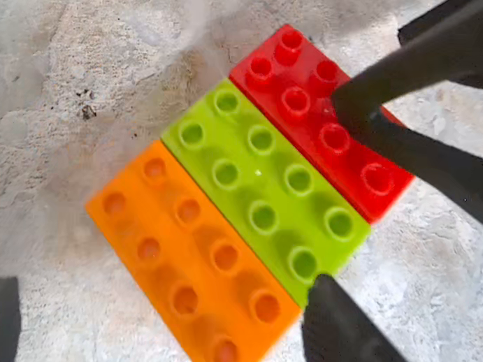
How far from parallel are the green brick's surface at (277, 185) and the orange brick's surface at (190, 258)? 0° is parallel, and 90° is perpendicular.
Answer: 2°.
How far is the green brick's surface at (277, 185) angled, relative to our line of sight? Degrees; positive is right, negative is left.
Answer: 15
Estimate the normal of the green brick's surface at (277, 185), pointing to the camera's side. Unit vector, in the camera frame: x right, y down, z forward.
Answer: [0.19, -0.12, -0.98]
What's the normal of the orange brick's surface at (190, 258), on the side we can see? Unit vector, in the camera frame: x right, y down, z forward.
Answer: [0.15, -0.11, -0.98]
